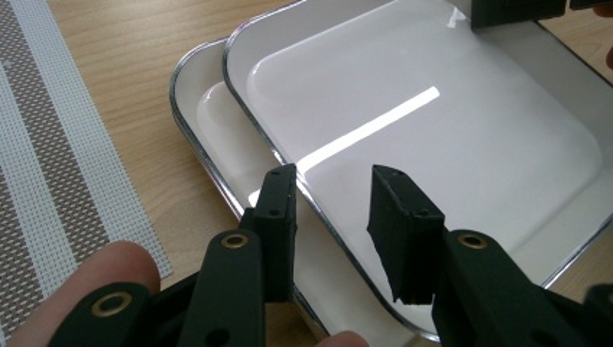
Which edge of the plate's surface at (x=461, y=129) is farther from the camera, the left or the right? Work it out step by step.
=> Normal (right, down, forward): [0.21, -0.34, -0.92]
Result: right
